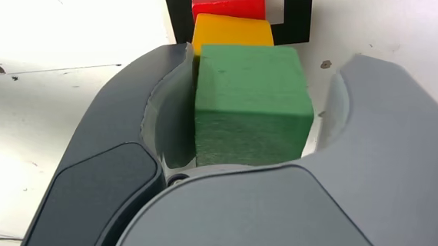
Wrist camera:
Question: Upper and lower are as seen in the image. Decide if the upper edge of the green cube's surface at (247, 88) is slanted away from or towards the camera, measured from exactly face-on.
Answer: Away from the camera.

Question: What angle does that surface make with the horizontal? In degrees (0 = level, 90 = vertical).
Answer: 84 degrees.

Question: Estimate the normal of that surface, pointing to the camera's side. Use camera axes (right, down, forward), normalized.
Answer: (0.04, -0.58, -0.82)

